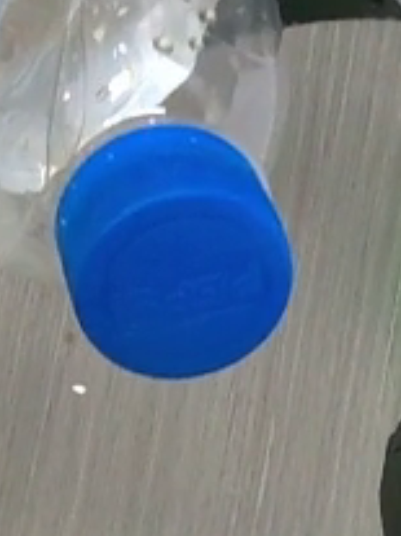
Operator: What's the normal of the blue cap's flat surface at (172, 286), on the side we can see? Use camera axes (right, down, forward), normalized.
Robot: x=0.04, y=0.40, z=-0.92
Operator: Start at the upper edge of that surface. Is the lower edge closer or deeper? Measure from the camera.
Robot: deeper
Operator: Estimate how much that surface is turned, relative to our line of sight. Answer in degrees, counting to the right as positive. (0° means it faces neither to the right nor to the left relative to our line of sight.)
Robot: 1
